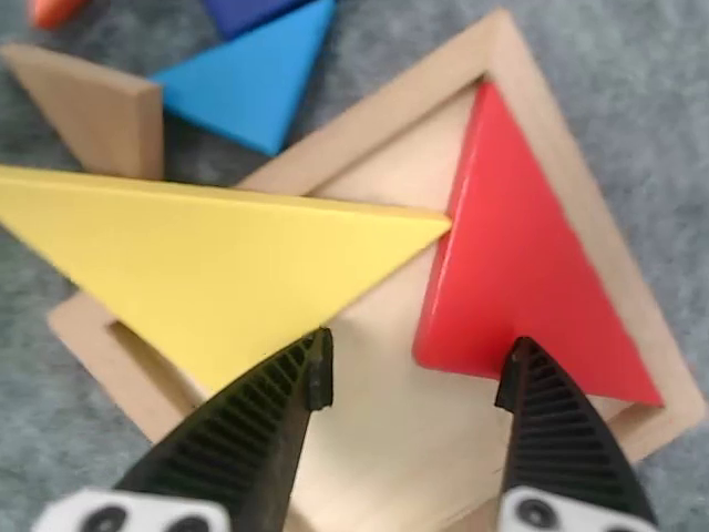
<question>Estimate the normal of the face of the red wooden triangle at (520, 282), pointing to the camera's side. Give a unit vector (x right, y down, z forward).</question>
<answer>[0.16, 0.20, -0.97]</answer>
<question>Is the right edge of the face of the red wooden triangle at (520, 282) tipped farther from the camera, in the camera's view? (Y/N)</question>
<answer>Y</answer>
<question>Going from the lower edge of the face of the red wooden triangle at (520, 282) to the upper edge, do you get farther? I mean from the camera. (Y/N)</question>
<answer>N</answer>
